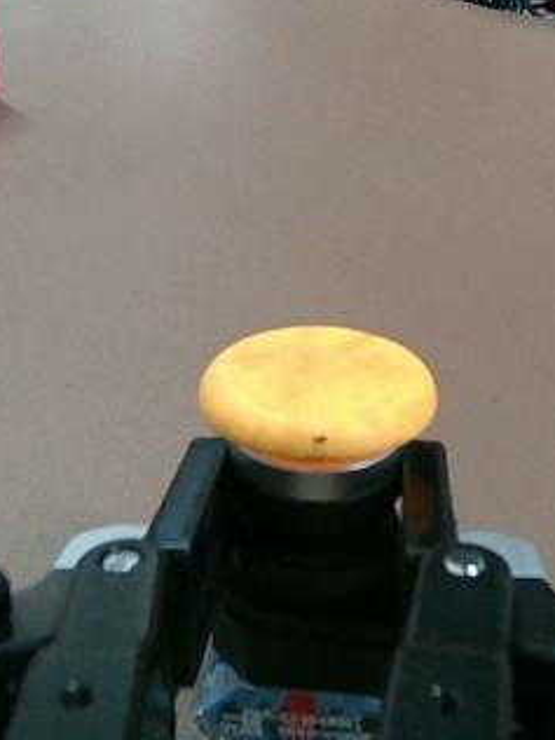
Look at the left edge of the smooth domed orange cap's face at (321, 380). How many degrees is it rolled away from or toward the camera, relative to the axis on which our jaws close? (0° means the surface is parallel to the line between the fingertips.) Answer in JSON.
{"direction": "toward", "degrees": 6}

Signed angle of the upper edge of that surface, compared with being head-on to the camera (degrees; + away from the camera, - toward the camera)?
58

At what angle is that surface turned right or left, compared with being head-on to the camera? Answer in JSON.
{"direction": "right", "degrees": 6}

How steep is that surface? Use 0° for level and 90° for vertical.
7°

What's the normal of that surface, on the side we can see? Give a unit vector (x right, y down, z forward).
x=0.03, y=-0.85, z=-0.52

